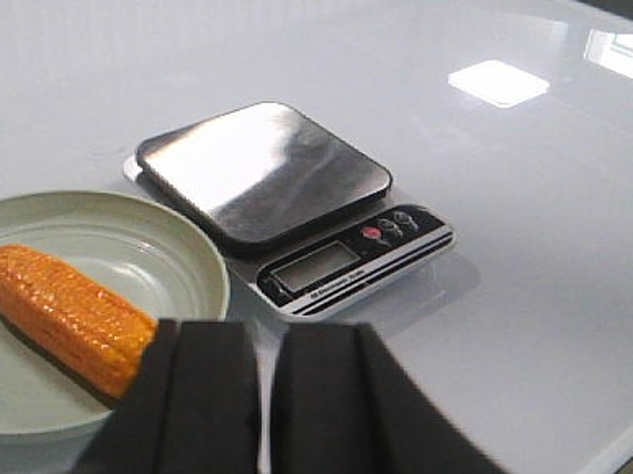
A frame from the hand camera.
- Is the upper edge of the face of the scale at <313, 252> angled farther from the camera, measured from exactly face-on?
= Yes
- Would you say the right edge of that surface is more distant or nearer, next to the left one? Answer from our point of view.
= More distant
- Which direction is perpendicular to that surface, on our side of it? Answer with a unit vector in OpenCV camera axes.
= x=0.16, y=-0.74, z=-0.66
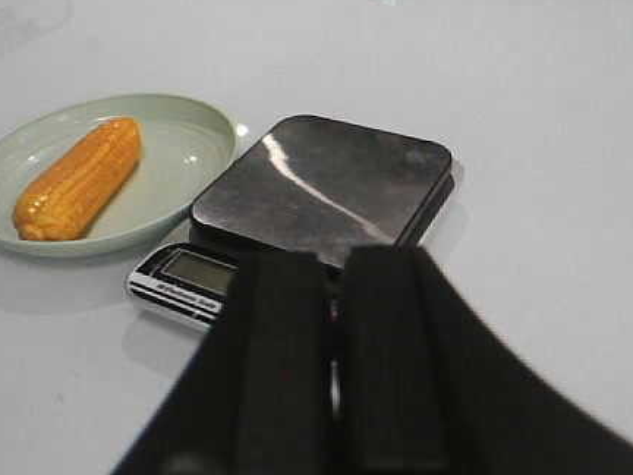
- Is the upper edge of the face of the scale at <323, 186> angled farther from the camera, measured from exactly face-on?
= Yes
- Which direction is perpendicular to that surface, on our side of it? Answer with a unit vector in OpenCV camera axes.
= x=-0.07, y=-0.77, z=-0.64
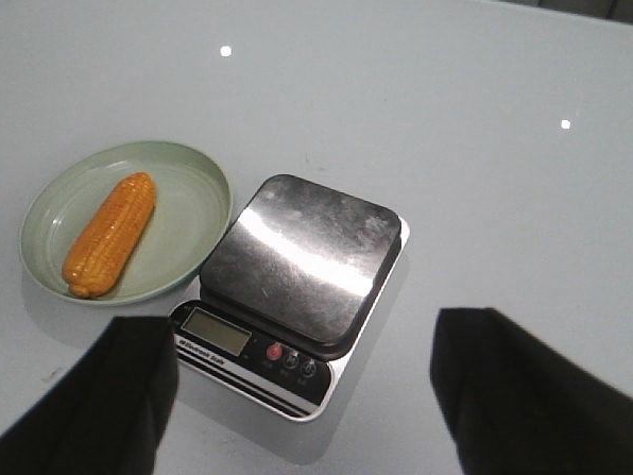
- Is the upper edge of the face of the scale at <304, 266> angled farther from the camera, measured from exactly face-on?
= Yes
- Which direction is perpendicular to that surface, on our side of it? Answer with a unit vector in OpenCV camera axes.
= x=-0.03, y=-0.60, z=-0.80
